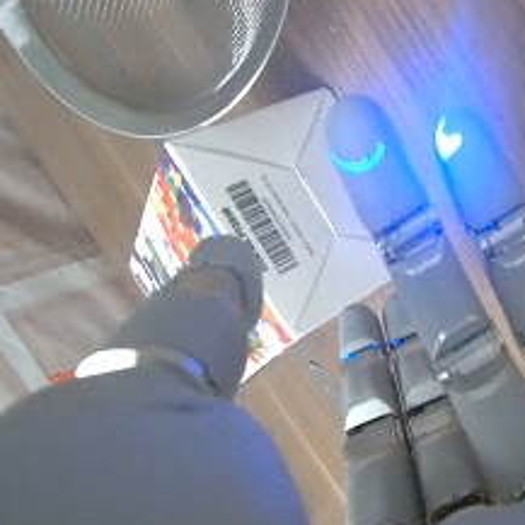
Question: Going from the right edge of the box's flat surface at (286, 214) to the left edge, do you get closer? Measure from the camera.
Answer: yes

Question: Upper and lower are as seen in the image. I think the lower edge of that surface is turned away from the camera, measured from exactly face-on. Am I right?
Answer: no

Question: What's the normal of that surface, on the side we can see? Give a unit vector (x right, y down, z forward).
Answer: [0.29, -0.40, -0.87]

